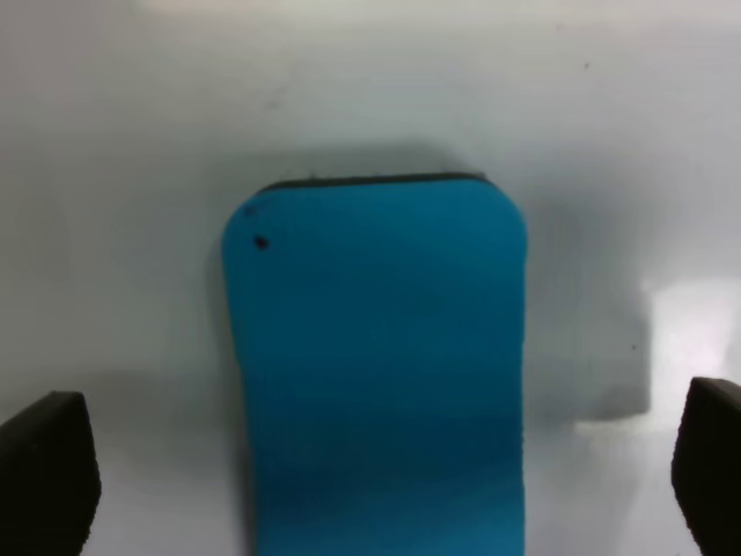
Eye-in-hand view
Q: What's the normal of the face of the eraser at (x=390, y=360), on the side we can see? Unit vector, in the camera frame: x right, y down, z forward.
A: x=-0.02, y=0.20, z=-0.98
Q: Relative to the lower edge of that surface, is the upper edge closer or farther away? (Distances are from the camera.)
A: Closer
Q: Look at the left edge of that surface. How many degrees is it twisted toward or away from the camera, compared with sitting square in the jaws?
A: Away from the camera by 2°
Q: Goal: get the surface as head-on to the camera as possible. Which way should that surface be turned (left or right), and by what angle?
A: 0°
